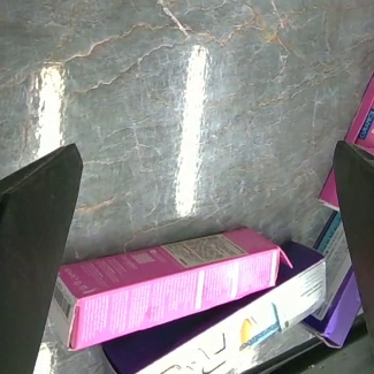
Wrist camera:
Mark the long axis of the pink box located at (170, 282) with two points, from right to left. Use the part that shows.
(280, 251) and (50, 316)

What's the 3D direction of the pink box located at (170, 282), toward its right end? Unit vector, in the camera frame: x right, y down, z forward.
[0.81, -0.10, 0.57]

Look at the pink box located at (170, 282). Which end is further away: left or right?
Right.

